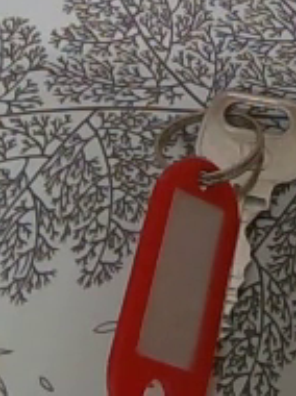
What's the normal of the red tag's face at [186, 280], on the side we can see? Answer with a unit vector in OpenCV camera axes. [0.45, -0.16, -0.88]
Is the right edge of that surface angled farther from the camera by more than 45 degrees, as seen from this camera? no
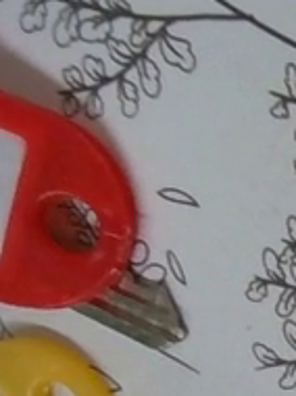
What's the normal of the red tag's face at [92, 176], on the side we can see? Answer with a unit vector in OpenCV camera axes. [-0.51, 0.05, -0.86]
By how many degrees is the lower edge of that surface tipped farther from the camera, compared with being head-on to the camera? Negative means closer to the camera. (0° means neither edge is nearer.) 3
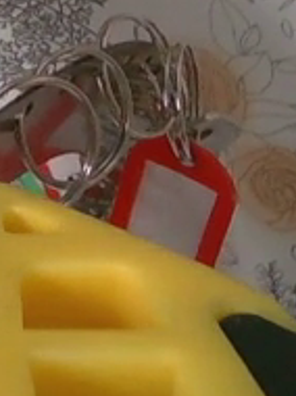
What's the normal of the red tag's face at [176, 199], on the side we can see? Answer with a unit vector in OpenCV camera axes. [0.11, 0.13, -0.99]
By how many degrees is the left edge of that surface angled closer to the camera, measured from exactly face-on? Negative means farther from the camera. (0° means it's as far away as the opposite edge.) 8
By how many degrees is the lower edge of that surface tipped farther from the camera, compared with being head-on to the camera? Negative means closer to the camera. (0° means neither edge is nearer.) 8
